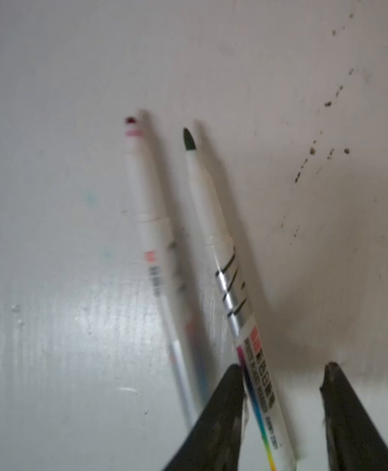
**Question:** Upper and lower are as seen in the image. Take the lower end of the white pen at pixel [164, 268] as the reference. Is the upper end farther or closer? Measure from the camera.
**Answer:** closer

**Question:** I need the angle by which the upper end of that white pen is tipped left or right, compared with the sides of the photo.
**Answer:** 14° left

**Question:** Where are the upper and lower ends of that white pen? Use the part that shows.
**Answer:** [127, 117] and [202, 422]

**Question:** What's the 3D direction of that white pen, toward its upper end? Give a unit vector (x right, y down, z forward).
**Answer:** [-0.22, -0.97, -0.14]

